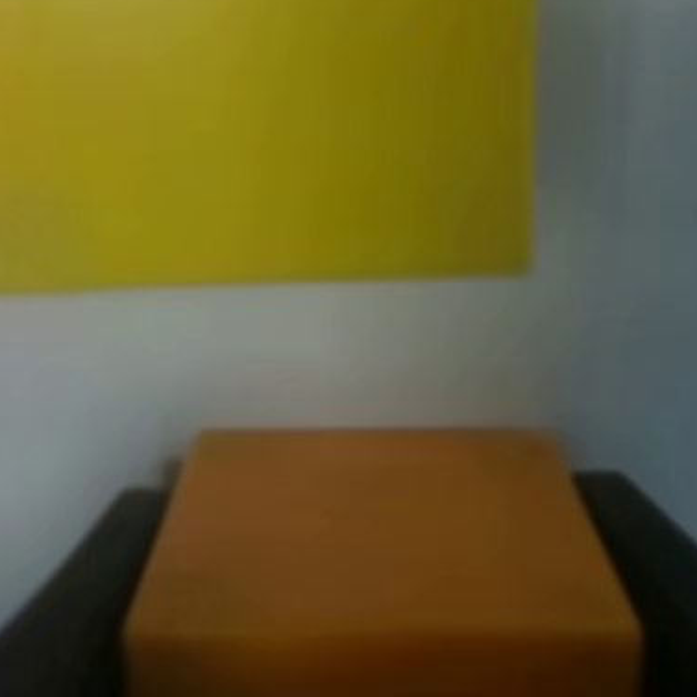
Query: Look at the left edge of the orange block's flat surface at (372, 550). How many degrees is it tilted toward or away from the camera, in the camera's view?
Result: toward by 4 degrees
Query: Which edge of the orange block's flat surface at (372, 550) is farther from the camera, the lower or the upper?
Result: upper
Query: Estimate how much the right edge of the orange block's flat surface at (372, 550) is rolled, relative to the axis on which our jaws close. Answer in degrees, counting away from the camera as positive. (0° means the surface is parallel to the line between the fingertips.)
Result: 0
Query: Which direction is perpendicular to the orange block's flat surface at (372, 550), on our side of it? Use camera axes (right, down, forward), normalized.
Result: (0.03, -0.90, -0.43)
